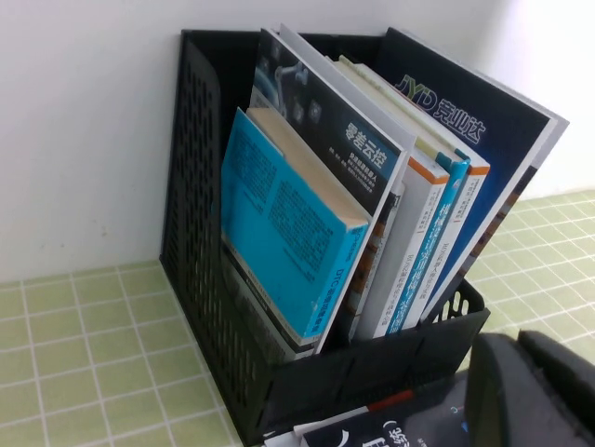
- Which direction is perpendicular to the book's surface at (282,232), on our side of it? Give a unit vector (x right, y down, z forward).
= [-0.82, 0.08, -0.56]
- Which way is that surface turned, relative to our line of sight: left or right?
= Left
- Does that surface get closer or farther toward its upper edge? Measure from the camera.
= Closer
